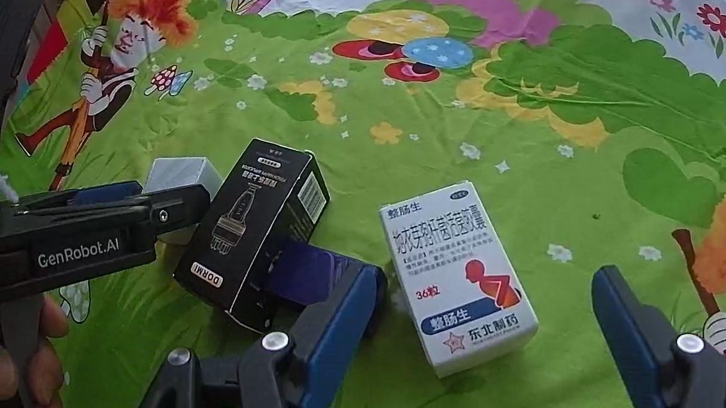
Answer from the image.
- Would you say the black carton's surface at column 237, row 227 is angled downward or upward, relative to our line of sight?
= Upward
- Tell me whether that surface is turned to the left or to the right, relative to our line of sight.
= To the left
